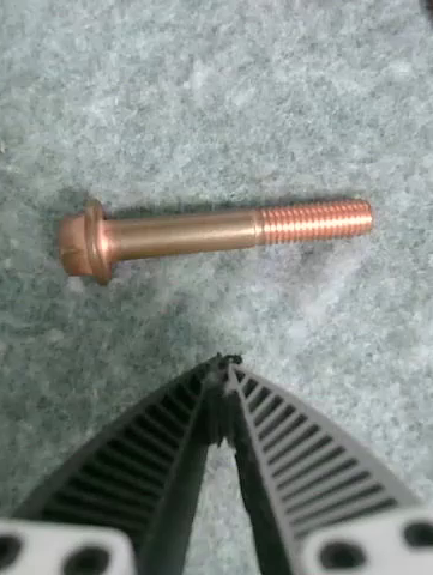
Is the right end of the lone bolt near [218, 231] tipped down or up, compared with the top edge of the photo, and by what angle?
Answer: 7° up
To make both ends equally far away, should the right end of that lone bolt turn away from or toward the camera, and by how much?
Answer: turn it 3° toward the camera
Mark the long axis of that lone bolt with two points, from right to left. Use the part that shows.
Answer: [373, 213] and [58, 249]
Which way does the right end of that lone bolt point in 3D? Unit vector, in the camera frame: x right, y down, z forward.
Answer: [0.99, -0.12, 0.03]
